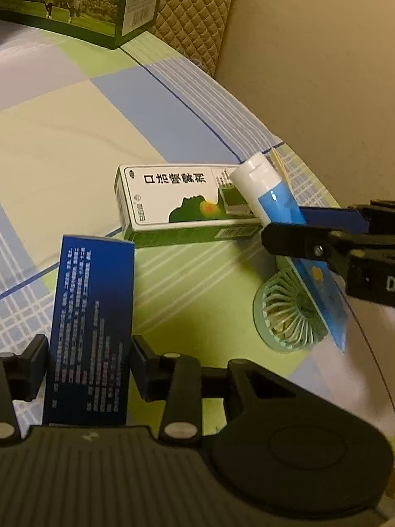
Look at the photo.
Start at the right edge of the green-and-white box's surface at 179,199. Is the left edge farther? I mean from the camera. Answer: No.
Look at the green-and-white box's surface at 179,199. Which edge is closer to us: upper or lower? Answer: The lower edge.
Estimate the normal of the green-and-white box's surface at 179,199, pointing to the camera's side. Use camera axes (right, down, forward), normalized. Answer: x=0.37, y=-0.35, z=-0.86
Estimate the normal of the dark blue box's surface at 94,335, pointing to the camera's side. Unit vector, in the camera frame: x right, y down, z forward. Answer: x=0.36, y=-0.36, z=-0.86
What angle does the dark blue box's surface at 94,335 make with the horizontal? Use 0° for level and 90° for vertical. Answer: 0 degrees.
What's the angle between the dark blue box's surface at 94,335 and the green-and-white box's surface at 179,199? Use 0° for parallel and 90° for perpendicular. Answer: 0 degrees.
